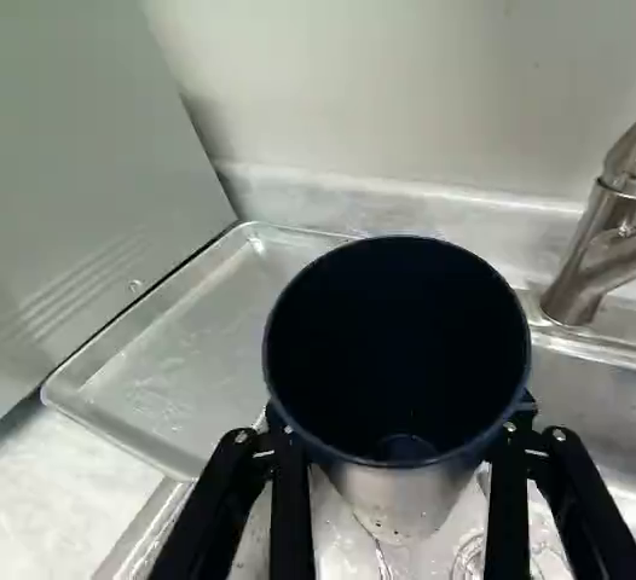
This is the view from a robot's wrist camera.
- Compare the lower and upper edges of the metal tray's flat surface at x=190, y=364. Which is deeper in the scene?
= The upper edge
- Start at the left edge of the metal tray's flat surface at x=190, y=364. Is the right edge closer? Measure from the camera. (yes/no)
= Yes
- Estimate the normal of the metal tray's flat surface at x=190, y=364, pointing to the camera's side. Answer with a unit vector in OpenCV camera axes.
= (-0.21, -0.73, -0.65)
